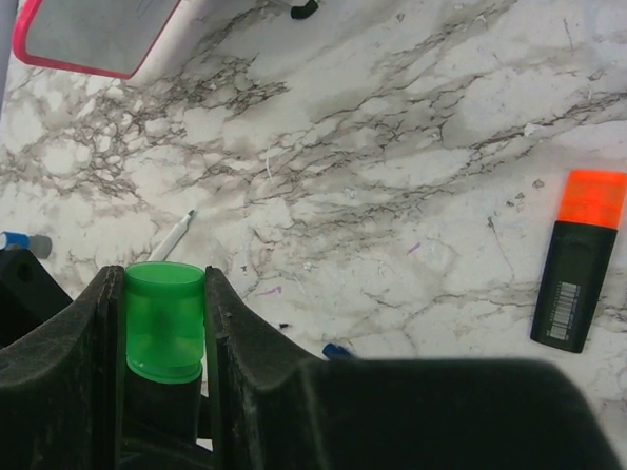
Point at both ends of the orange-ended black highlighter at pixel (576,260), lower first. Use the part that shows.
(554,348) and (598,169)
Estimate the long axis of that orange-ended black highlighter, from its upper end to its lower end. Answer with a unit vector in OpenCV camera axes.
(-0.22, 0.97, -0.01)
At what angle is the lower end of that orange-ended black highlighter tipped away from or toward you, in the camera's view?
4 degrees toward
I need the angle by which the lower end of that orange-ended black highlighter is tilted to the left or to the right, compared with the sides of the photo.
14 degrees left
